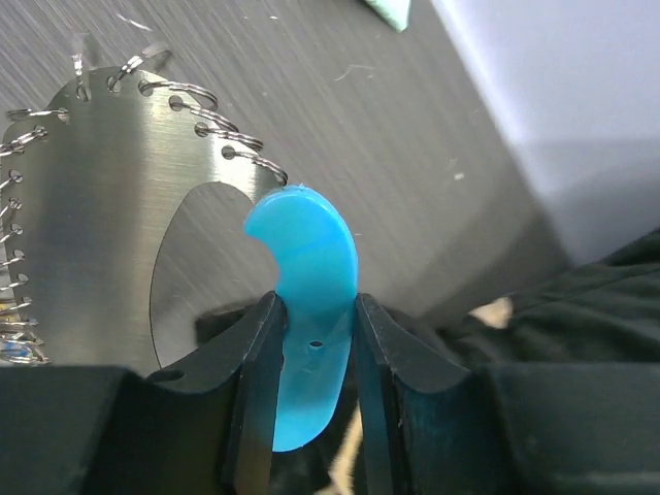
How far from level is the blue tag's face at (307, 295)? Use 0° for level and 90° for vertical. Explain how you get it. Normal (right, down, forward): [0.03, 0.41, -0.91]
Up: [0.50, -0.09, -0.86]
Result: 40°
